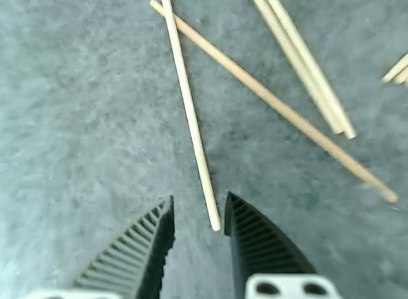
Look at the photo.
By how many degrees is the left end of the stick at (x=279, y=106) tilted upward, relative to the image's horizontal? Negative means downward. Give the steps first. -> Ends: left (x=172, y=18); right (x=396, y=201)
Result: 39
